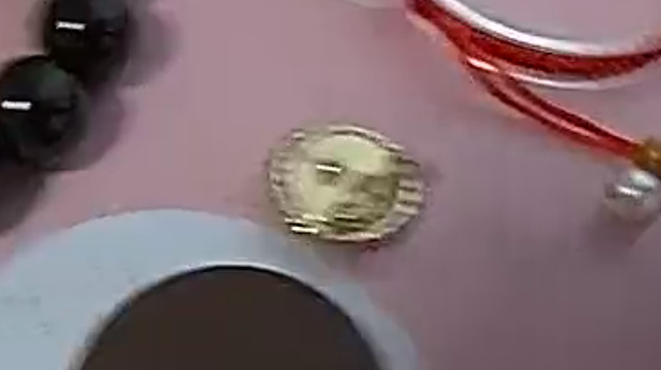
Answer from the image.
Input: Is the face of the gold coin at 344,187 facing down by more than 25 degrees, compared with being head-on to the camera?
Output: no
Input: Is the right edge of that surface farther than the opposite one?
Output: yes
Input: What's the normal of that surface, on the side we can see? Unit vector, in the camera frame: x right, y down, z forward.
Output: [0.11, -0.57, -0.81]
